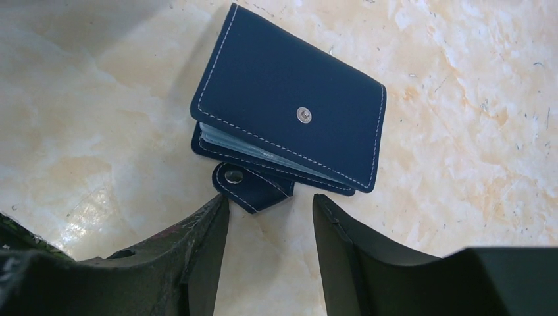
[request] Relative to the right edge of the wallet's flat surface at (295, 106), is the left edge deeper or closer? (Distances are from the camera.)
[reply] closer
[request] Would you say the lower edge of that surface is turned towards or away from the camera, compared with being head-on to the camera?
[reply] towards the camera
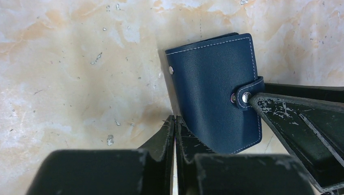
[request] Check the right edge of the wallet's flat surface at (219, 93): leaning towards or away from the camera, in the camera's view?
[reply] away from the camera
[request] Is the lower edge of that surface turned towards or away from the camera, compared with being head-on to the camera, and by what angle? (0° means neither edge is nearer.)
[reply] 8 deg away from the camera
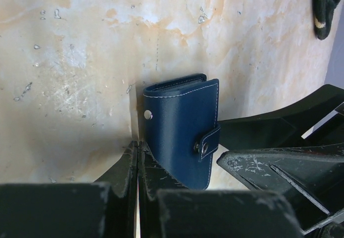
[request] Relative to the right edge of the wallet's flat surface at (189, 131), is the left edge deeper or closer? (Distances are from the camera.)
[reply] closer
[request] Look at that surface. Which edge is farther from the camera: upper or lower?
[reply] the lower edge
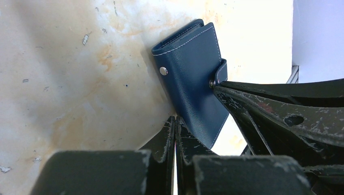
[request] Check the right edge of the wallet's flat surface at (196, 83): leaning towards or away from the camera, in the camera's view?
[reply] away from the camera
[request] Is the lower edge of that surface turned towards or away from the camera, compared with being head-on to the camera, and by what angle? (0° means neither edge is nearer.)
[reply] 5 deg away from the camera
